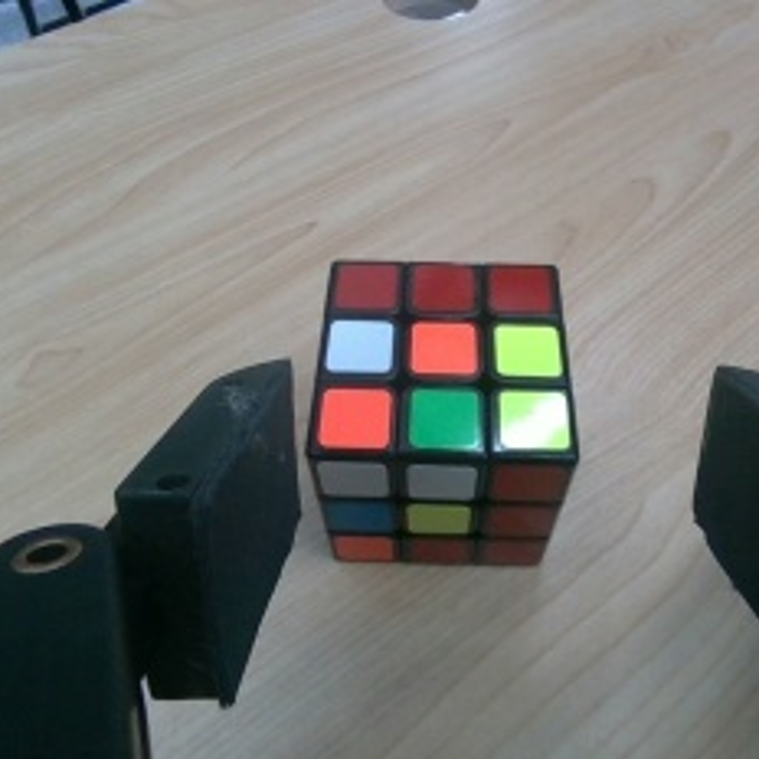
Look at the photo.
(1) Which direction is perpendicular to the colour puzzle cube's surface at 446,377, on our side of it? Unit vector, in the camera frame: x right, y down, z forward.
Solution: [-0.06, -0.57, -0.82]
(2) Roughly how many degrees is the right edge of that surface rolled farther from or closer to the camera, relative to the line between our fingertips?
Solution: 0 degrees
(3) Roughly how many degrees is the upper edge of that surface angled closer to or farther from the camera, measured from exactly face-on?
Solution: 35 degrees farther from the camera
